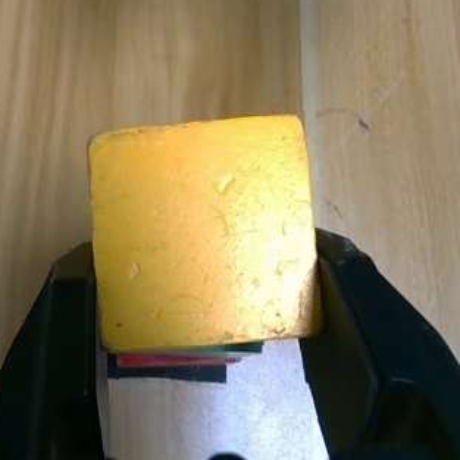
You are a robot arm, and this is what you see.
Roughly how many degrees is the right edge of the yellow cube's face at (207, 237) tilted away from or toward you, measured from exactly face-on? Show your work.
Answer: Normal (right, down, forward): [0.15, -0.14, -0.98]
Result: away by 7°
